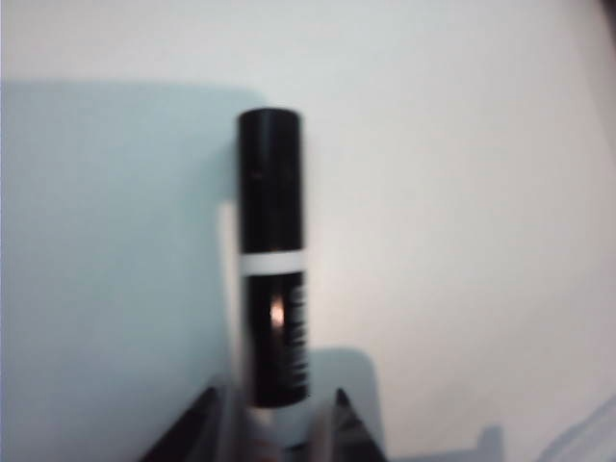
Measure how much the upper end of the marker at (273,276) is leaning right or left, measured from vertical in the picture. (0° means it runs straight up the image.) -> left by 2°
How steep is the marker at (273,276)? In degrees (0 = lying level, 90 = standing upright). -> 0°
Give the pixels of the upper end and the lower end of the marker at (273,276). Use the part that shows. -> (266,108) and (281,459)
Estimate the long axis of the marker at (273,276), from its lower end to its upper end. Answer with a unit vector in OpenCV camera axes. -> [-0.04, -1.00, 0.01]
